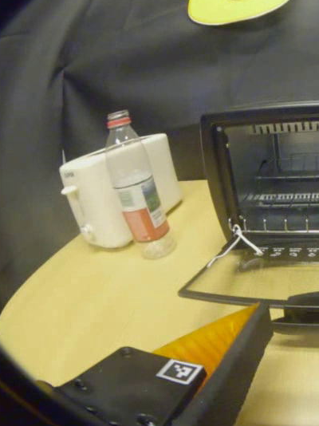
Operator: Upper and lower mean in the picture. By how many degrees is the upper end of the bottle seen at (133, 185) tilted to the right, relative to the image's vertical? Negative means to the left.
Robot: -18
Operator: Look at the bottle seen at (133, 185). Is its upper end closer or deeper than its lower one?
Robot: Closer
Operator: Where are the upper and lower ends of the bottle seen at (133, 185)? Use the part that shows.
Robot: (116, 111) and (163, 255)
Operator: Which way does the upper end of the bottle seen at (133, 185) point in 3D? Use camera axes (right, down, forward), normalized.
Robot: [-0.31, -0.88, -0.35]
